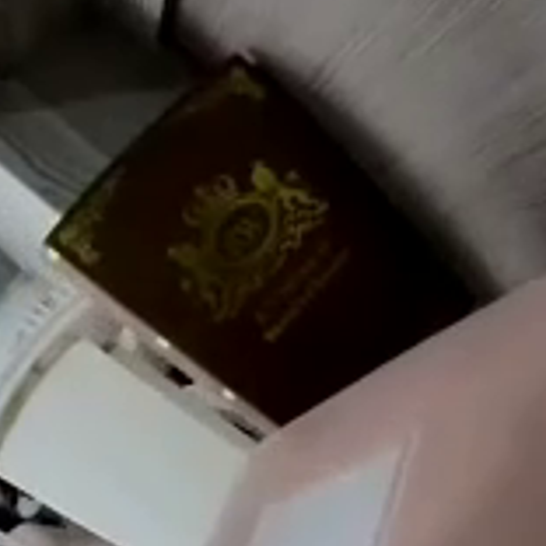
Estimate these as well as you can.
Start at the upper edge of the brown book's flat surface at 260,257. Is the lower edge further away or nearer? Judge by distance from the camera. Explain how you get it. Normal (right, down, forward): (0.19, -0.15, -0.97)
Result: nearer
